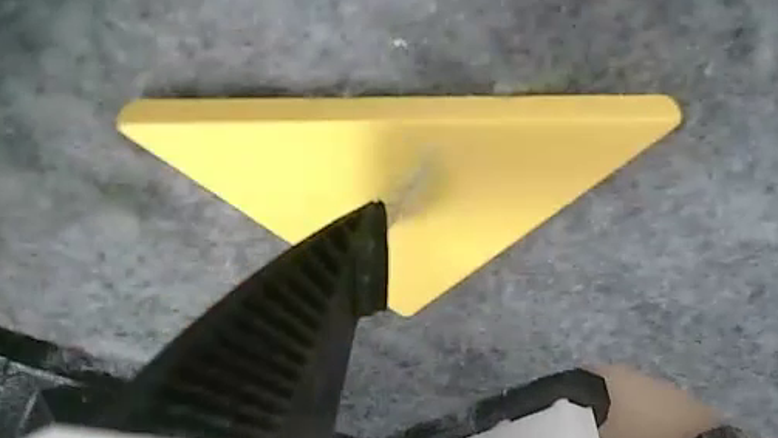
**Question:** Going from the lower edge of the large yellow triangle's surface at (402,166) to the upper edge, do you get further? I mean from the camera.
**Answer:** no

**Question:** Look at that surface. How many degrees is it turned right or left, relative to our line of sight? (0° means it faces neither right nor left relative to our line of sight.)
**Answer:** left by 2 degrees

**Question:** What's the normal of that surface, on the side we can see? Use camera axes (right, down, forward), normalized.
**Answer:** [-0.04, 0.70, -0.71]

